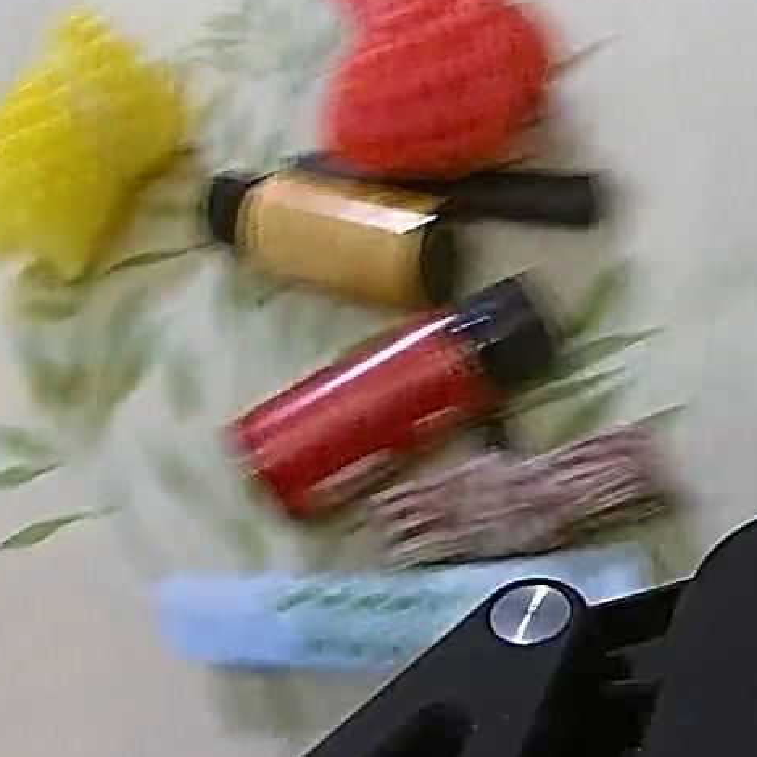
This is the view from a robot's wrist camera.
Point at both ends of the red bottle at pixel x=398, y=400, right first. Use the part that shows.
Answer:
x=545, y=314 and x=253, y=485
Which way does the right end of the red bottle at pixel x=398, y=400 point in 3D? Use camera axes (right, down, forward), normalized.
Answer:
[0.87, -0.49, -0.04]
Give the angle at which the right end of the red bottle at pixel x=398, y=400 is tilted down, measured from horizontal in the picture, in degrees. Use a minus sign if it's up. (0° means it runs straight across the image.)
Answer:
-30
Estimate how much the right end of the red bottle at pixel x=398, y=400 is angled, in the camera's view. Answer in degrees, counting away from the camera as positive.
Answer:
-2
